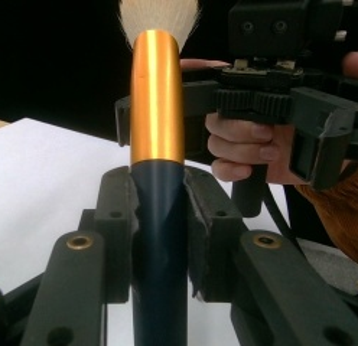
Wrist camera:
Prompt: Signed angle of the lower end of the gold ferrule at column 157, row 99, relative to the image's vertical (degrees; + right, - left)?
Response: 3

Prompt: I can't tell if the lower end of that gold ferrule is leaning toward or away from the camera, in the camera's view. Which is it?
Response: Toward

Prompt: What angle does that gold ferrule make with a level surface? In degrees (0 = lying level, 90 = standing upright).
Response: 50 degrees

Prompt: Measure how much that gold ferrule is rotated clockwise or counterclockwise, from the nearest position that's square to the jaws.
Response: Counterclockwise by 2 degrees

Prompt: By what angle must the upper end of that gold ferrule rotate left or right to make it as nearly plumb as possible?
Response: Turn it right by 16 degrees

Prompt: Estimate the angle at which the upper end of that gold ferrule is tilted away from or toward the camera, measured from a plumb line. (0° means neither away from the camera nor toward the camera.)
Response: Away by 38 degrees

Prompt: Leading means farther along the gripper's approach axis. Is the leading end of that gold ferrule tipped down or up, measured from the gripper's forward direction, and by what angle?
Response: Up by 61 degrees

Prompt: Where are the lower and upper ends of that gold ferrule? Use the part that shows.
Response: column 161, row 163 and column 153, row 30

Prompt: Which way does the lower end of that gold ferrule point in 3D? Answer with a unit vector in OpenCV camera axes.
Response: [0.07, 0.98, -0.20]

